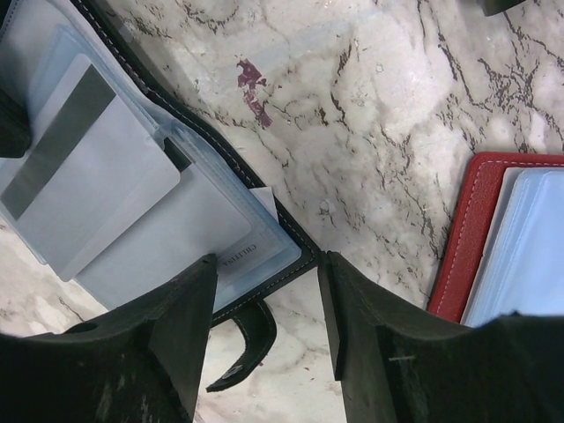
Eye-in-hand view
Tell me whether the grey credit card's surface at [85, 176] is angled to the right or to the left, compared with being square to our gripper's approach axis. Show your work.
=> Normal (right, down, forward): (-0.24, 0.36, -0.90)
Fingers: (0.00, -0.76, 0.65)
Result: left
